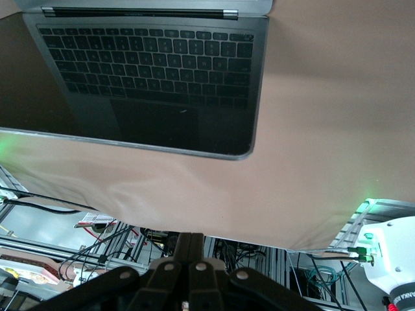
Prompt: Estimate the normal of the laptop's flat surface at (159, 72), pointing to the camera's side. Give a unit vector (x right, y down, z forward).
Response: (-0.05, -0.69, -0.72)

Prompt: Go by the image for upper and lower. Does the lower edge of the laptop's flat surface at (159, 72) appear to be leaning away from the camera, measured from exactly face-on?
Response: No

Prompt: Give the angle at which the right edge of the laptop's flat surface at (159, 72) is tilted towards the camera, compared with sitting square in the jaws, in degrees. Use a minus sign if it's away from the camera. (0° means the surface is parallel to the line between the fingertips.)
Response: 2

